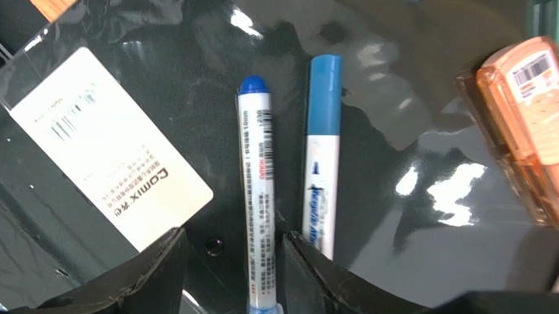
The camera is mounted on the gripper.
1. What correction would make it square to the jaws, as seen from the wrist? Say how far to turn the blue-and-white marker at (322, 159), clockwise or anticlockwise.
turn it anticlockwise by 2°
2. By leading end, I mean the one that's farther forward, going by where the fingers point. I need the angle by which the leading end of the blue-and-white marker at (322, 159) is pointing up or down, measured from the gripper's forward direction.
up by 47°
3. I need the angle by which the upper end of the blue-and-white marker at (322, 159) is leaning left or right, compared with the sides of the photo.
right by 3°
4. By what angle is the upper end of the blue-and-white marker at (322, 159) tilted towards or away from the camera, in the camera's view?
towards by 1°
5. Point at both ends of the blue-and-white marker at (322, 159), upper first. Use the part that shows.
(327, 55) and (316, 257)
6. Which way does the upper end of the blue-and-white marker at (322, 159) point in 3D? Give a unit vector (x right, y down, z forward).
(0.03, -1.00, -0.02)
